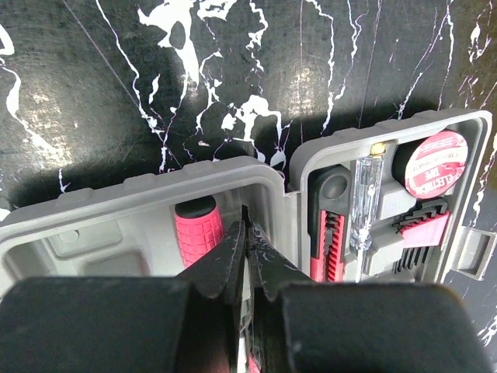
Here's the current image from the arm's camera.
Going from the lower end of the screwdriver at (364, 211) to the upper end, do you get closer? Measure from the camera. yes
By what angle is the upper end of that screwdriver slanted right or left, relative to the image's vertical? right by 7°
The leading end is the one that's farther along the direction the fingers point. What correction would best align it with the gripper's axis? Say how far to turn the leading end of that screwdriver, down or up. turn it down by 72°
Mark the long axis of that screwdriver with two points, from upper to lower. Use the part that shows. (372, 142) and (355, 281)
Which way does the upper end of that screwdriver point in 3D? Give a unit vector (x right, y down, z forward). [-0.10, -0.86, -0.51]
